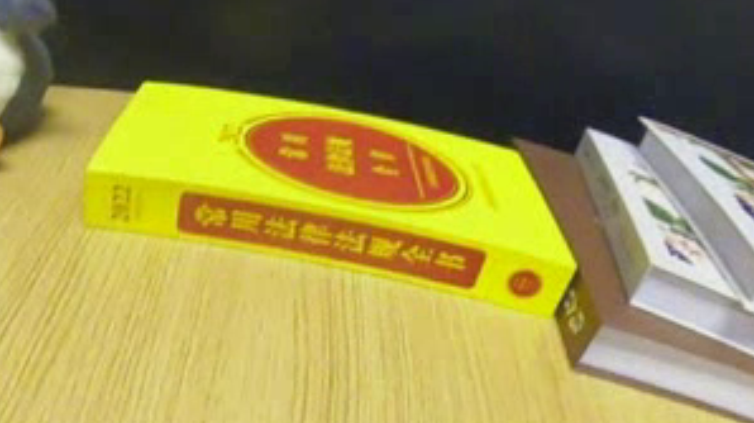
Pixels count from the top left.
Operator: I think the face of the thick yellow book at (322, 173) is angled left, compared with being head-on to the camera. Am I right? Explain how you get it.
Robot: Normal (right, down, forward): (0.25, -0.86, -0.44)
Result: no
